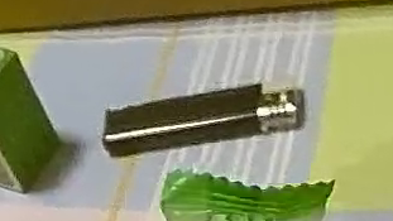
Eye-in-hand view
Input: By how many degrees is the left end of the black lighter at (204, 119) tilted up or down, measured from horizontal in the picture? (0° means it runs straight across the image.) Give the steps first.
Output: Ends: left (101, 135); right (306, 102)
Result: down by 9 degrees
